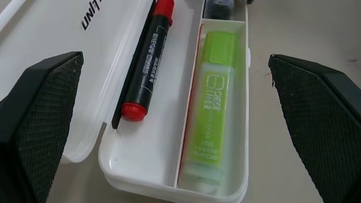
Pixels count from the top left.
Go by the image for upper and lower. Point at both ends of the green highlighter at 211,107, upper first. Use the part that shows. 222,31 and 198,191
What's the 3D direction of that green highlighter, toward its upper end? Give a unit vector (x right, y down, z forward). (0.20, -0.88, 0.44)
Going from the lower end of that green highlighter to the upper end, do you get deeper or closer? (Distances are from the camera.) Deeper
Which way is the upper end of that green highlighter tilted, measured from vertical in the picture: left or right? Right
